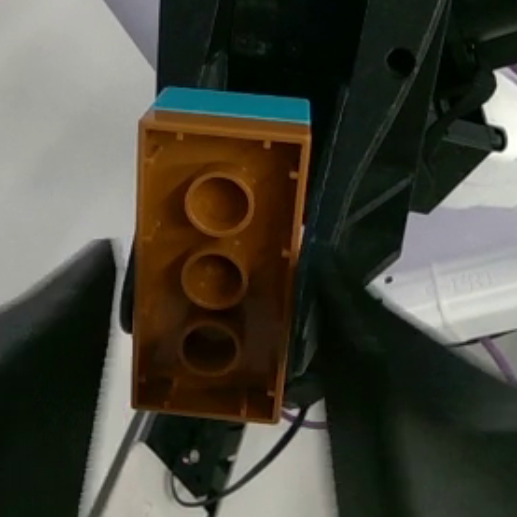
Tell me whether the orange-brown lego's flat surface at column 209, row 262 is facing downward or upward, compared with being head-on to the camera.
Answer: Down.
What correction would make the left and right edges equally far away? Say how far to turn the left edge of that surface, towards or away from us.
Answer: Turn it 6 deg towards us.
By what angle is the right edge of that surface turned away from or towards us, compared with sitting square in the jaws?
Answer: 3 deg towards.
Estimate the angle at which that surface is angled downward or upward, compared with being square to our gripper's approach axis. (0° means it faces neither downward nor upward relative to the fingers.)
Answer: 38 deg up.
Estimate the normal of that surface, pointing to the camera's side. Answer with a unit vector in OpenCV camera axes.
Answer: x=-0.04, y=0.34, z=-0.94
